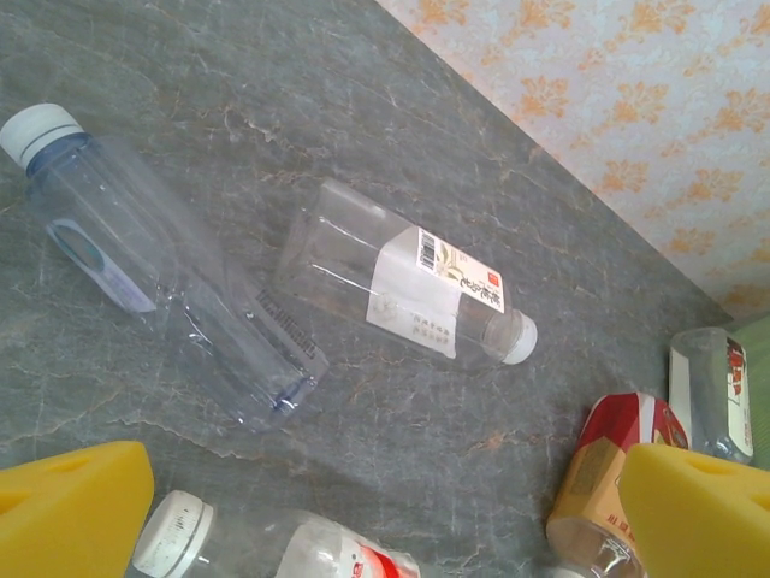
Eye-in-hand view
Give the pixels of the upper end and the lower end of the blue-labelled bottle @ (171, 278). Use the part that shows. (19, 113) and (293, 410)
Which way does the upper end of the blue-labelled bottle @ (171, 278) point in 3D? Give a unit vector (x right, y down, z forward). x=-0.62, y=-0.76, z=-0.20
